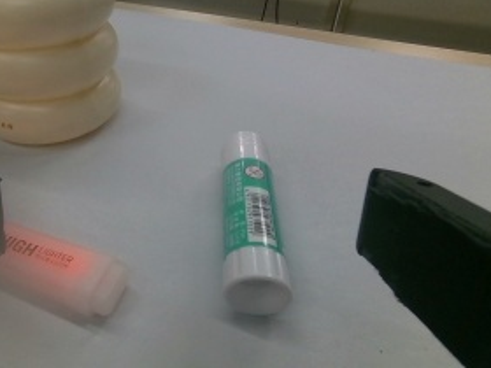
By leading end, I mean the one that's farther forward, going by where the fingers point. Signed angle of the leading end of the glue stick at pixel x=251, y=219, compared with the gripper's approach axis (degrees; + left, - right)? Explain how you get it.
Ends: upper x=243, y=131; lower x=259, y=314
Axis, lower to upper (right, down, forward): [-0.05, -0.66, 0.75]
Fingers: [-0.24, -0.37, 0.90]
Result: -9
